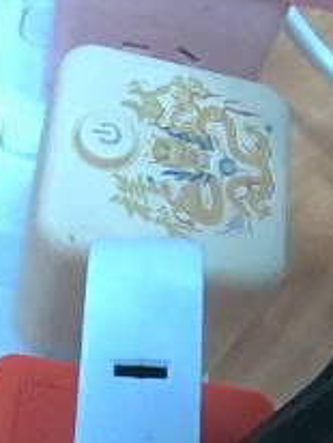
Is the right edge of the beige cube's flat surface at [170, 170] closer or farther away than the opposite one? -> farther away
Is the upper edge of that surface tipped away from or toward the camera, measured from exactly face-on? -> away
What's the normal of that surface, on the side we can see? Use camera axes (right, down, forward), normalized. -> [0.23, -0.51, -0.83]
